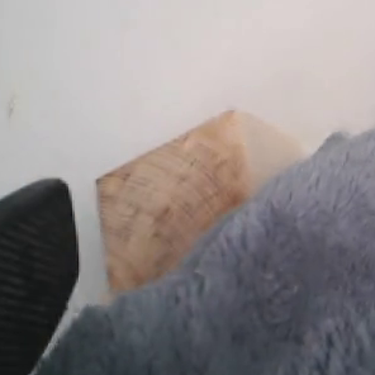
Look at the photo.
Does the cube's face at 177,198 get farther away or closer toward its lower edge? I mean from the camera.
closer
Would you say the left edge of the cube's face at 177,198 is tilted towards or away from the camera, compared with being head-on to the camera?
away from the camera
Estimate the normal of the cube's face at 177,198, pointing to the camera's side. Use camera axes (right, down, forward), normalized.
[-0.55, -0.14, -0.83]
